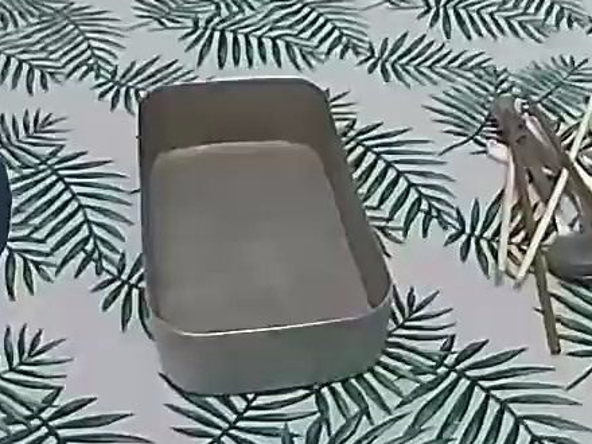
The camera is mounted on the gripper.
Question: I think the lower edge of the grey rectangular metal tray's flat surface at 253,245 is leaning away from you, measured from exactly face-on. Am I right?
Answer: No.

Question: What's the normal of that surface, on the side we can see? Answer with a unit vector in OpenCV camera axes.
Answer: (0.01, -0.70, -0.71)

